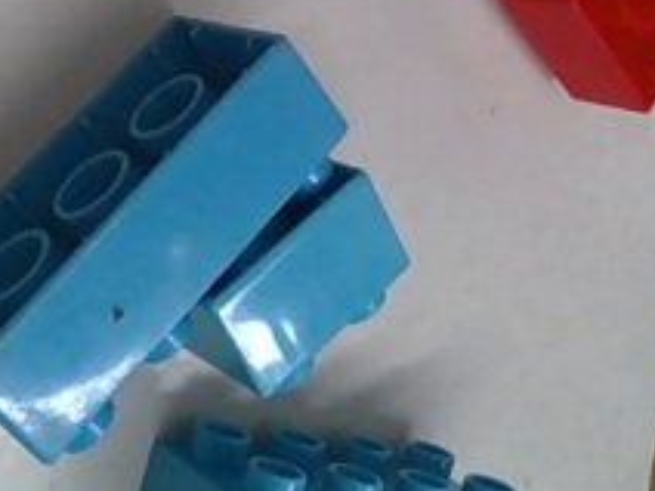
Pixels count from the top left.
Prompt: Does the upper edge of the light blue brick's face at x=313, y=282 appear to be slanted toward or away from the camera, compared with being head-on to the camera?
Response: Toward

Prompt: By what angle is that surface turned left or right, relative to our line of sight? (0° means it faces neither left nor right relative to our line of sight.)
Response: Right by 38°

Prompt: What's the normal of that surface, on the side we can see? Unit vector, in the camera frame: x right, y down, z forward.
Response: x=0.60, y=0.26, z=-0.76

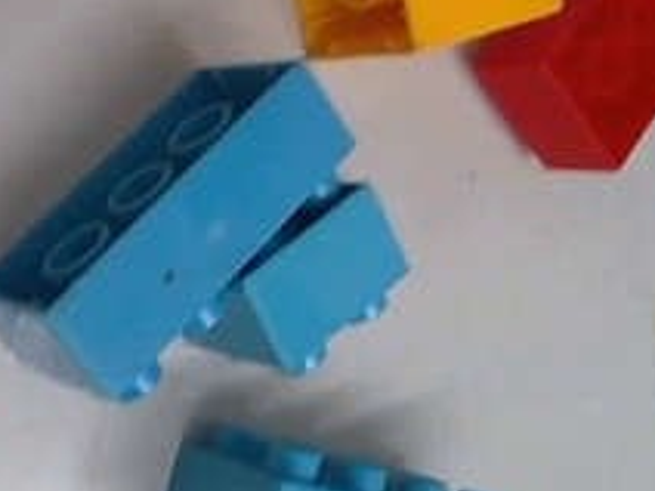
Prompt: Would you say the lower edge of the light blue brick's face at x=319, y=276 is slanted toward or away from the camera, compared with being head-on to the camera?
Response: Away

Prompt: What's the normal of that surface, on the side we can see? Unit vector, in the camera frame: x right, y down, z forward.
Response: x=0.64, y=0.10, z=-0.76

